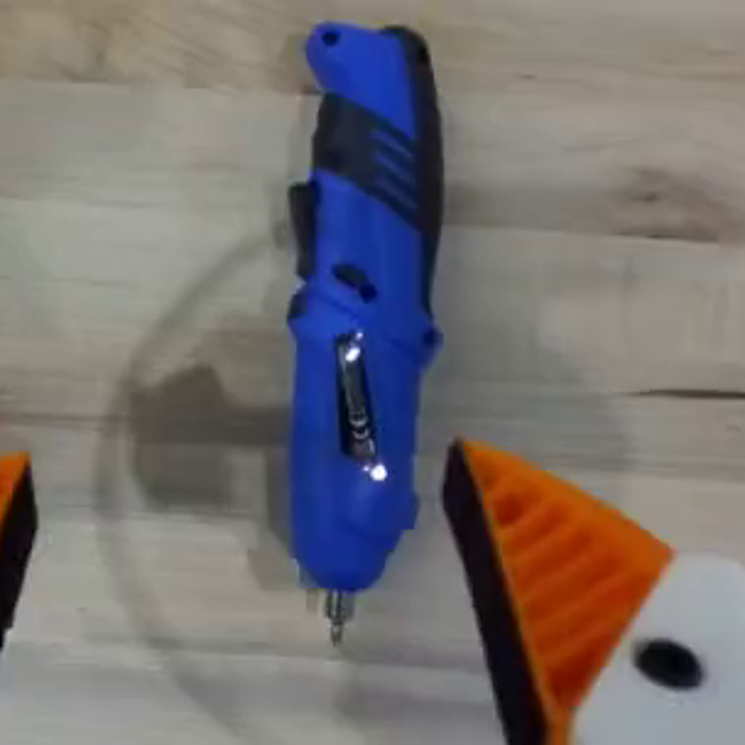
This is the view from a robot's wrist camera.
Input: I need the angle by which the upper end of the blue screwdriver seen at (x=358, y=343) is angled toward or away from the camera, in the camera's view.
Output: 2° away from the camera
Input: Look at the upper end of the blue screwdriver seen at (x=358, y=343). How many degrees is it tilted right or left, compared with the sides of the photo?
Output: 4° right
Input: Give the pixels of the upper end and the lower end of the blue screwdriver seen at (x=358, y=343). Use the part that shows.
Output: (x=380, y=22) and (x=338, y=643)
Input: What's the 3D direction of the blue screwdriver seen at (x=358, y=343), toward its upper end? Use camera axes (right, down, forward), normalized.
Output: [0.06, -1.00, 0.00]
